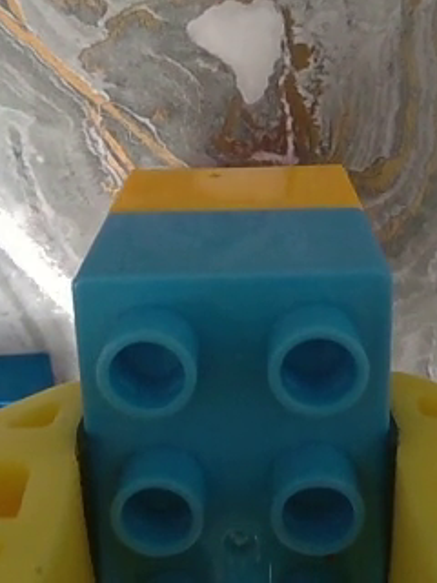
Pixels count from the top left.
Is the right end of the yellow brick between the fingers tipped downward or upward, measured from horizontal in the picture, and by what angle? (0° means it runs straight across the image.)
2 deg up.
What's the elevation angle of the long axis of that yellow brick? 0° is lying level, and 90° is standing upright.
4 deg.
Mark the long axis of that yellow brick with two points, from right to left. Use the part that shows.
(x=358, y=185) and (x=111, y=193)
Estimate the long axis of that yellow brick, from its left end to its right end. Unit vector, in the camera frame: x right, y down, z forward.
x=1.00, y=-0.03, z=-0.01
